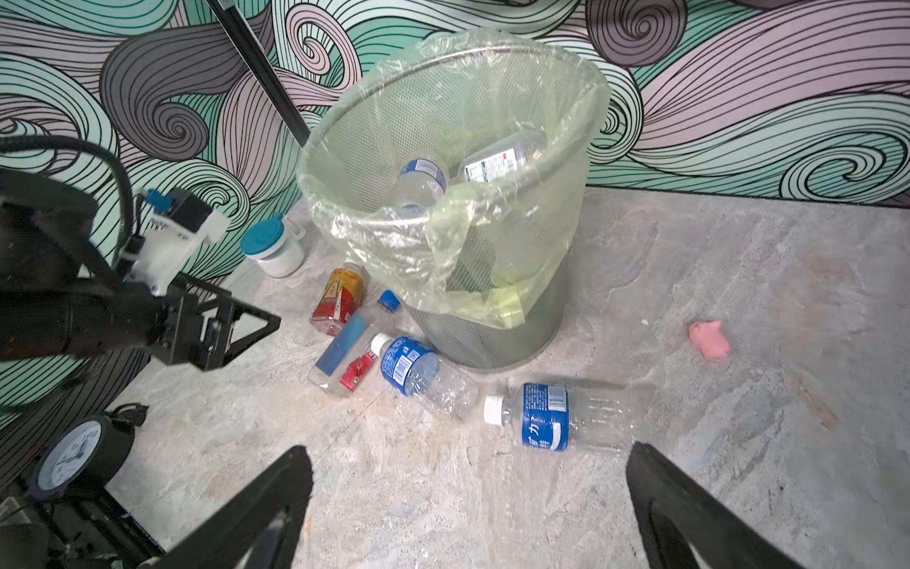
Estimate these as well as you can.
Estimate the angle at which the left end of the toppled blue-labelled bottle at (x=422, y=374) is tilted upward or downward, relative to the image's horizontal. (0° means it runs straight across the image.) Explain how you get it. Ends: left (x=373, y=340); right (x=472, y=410)
Result: 35 degrees up
